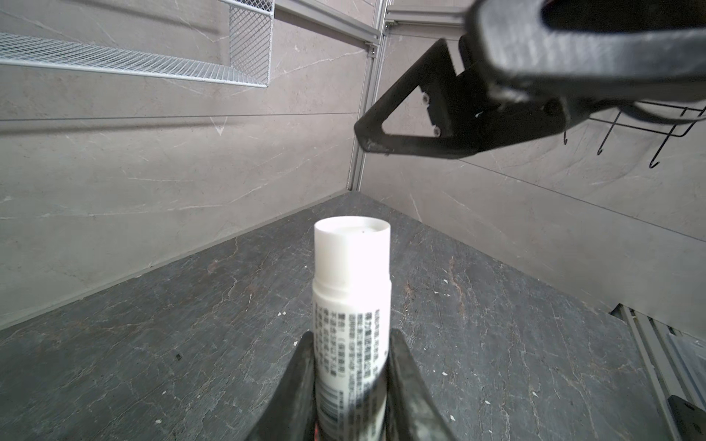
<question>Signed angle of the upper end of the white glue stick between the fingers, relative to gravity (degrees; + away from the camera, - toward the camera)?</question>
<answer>20</answer>
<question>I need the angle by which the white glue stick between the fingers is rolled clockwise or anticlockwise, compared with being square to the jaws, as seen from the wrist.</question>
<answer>0 deg</answer>
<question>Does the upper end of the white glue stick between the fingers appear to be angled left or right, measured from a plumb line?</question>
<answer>left</answer>
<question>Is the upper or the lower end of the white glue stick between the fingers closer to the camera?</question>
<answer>the upper end</answer>
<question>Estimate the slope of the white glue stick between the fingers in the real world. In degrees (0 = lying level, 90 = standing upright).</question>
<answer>66 deg</answer>
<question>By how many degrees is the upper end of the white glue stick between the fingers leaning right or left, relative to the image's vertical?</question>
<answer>0 deg</answer>
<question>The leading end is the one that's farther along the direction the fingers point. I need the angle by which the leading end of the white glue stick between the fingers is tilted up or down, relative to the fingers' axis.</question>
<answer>up by 69 deg</answer>
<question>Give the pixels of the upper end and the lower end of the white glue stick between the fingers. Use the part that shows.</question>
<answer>[352, 216] and [352, 440]</answer>
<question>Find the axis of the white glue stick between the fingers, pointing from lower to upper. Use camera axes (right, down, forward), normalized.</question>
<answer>x=0.00, y=-0.99, z=-0.13</answer>
